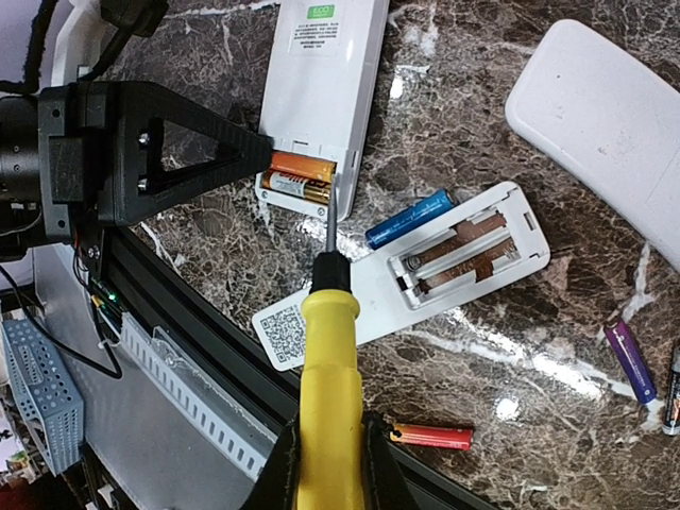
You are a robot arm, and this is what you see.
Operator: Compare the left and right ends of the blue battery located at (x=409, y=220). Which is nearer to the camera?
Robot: right
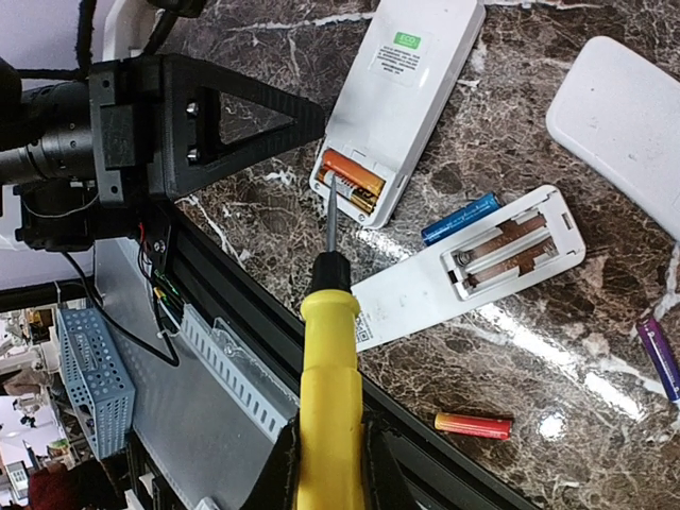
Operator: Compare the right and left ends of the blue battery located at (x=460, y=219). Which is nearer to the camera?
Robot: right
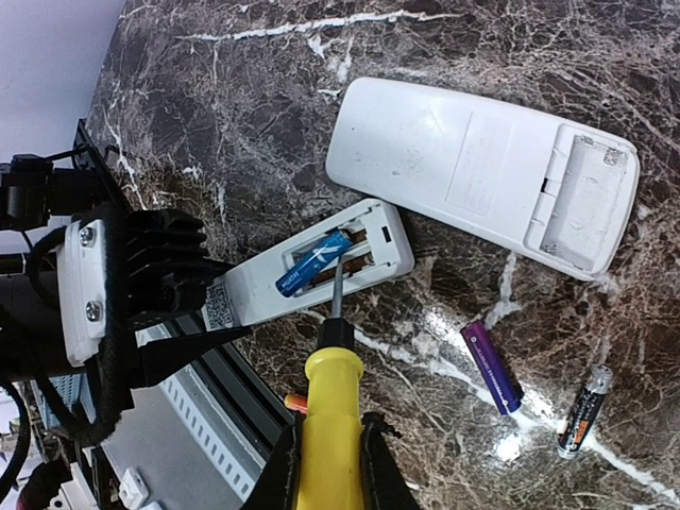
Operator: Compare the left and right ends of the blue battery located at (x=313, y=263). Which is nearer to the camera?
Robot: right
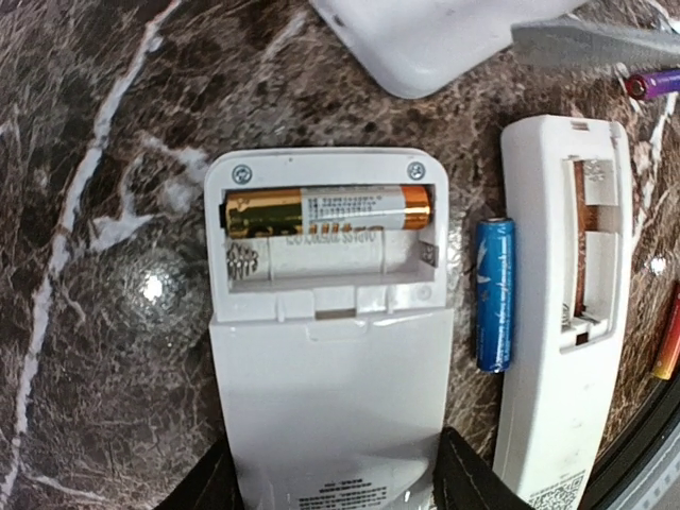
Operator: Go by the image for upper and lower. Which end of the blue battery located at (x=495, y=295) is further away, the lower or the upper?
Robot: lower
